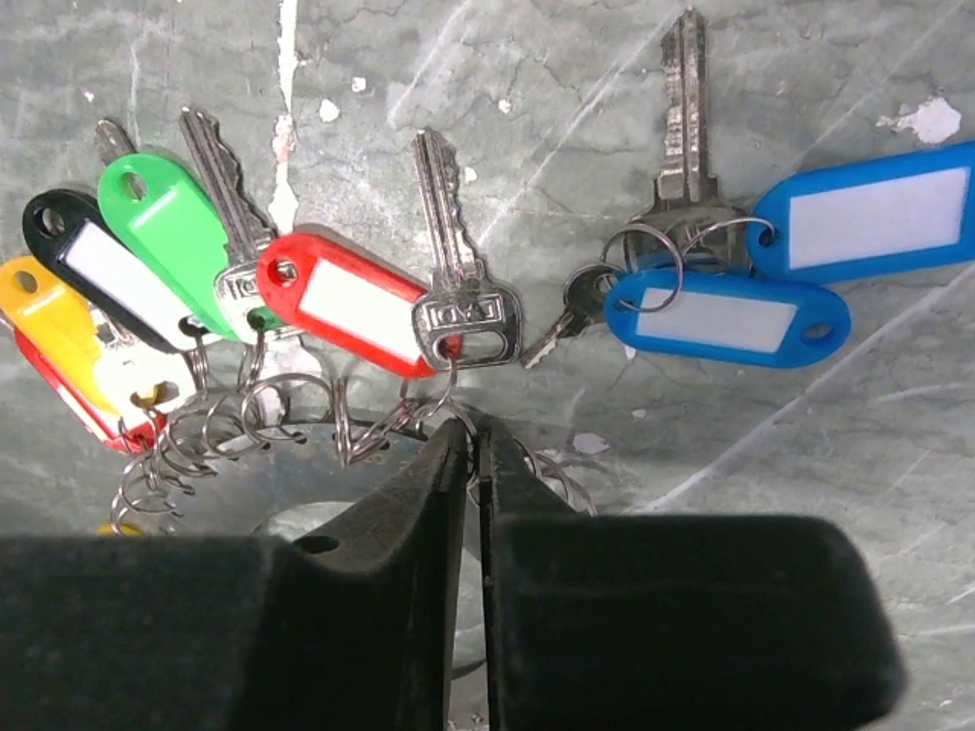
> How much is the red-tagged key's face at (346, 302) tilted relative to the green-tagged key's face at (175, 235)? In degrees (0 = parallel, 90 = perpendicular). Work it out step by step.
Normal (right, down, forward): x=-0.12, y=0.48, z=-0.87
Other normal: x=0.02, y=0.47, z=-0.88
Result: 8°
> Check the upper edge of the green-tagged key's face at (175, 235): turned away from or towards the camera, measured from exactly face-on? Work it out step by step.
Normal (right, down, forward): x=0.02, y=0.47, z=-0.88
Result: Towards the camera
